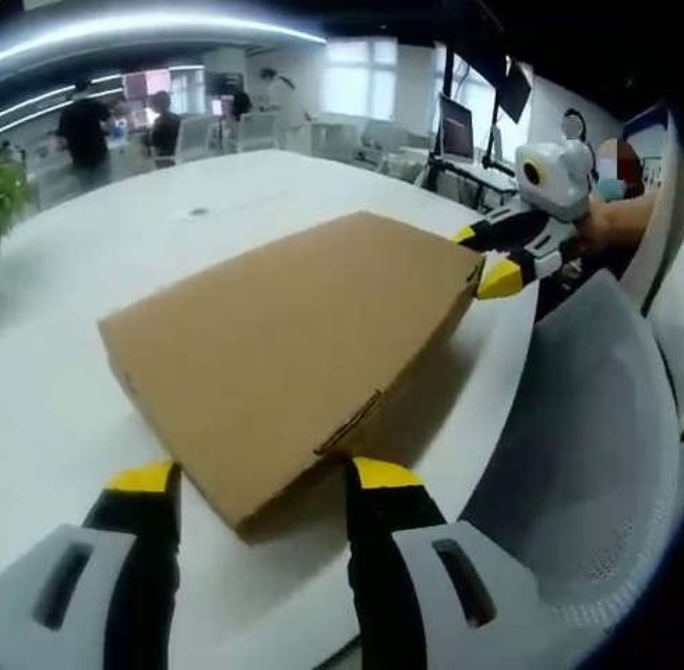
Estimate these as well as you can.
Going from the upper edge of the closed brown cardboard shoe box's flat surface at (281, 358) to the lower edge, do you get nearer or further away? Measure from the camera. Nearer.
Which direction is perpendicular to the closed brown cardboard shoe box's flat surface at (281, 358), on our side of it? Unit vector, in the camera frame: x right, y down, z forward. [0.13, -0.72, -0.69]
